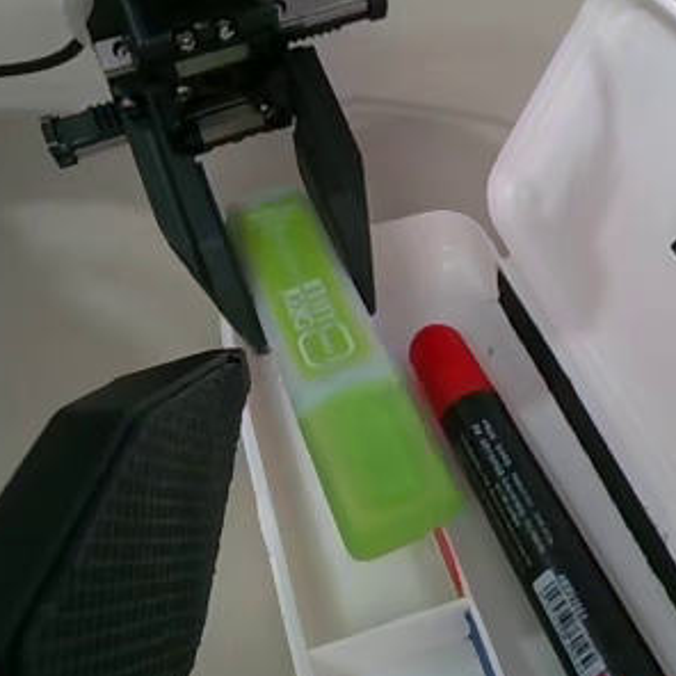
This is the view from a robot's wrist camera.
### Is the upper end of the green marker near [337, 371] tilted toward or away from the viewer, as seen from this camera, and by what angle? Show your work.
Ends: upper [264, 199]; lower [412, 542]
Axis, lower to upper (right, down, forward): (-0.34, -0.77, 0.54)
Result: away from the viewer by 32°

